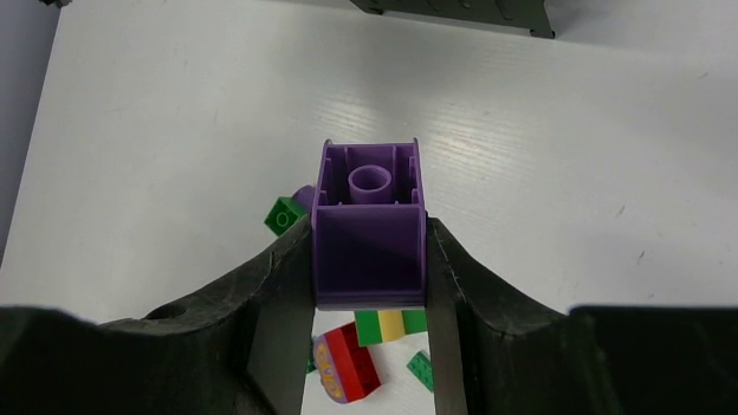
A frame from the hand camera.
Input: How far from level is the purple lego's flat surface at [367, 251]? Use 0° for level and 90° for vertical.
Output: 28°
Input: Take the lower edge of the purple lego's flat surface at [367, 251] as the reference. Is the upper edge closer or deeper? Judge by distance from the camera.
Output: Closer
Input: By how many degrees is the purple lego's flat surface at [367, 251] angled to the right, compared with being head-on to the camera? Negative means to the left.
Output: -2
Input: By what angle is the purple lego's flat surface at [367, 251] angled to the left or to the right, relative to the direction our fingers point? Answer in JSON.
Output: {"direction": "right", "degrees": 2}
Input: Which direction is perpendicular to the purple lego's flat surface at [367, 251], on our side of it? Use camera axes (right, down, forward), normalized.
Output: x=-0.03, y=0.19, z=-0.98
